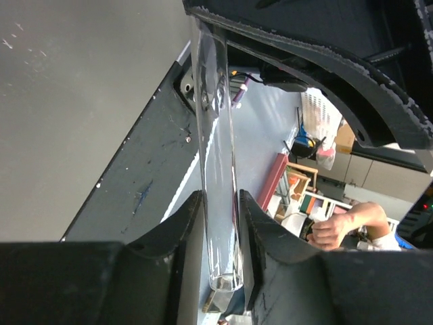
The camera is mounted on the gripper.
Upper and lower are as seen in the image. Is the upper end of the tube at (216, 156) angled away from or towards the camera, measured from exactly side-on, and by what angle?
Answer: 0°
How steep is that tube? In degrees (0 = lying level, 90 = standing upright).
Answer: 19°
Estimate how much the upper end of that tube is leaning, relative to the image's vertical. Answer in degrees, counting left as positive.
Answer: 5
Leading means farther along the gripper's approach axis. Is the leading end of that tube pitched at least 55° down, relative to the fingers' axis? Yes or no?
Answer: No
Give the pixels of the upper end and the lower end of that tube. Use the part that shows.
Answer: (204, 17) and (227, 291)
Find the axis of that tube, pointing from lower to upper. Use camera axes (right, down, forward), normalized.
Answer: [-0.08, -1.00, -0.02]
